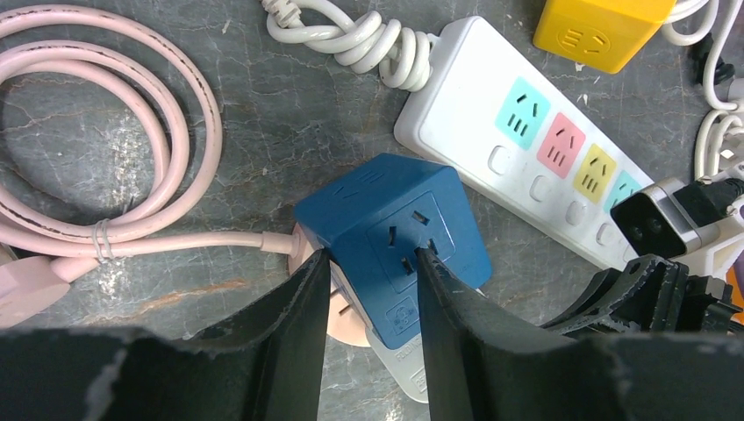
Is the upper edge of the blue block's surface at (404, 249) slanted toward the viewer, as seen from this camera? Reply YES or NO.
YES
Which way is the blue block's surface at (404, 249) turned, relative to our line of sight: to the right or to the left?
Right
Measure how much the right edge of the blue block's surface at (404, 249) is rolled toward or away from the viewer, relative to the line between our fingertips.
22° away
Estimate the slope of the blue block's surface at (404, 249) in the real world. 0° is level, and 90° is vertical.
2°
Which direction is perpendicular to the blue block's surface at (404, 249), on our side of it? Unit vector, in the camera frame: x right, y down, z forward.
[0.37, 0.23, -0.90]
